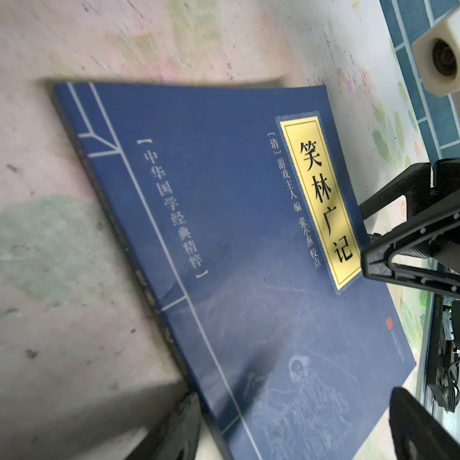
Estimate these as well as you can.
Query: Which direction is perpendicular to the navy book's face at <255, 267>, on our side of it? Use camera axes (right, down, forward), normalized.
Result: (0.46, -0.21, -0.86)
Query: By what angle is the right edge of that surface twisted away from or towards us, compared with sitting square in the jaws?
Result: 40 degrees away from us.
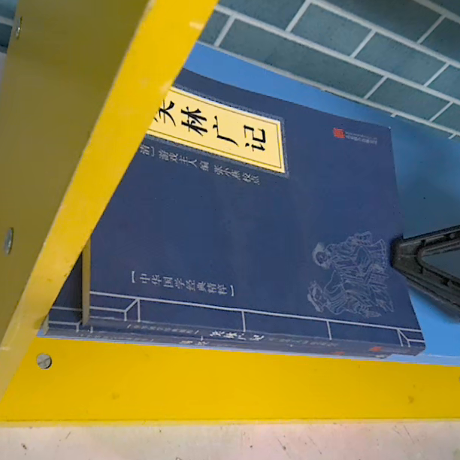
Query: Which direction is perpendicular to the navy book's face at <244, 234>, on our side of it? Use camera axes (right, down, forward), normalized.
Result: (0.50, -0.42, -0.76)
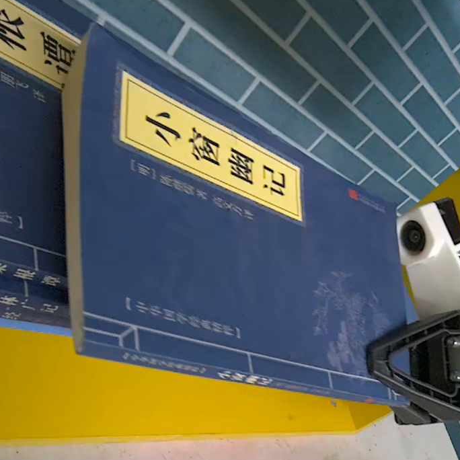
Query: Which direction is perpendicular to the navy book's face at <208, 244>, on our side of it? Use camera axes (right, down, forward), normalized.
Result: (0.55, -0.44, -0.71)
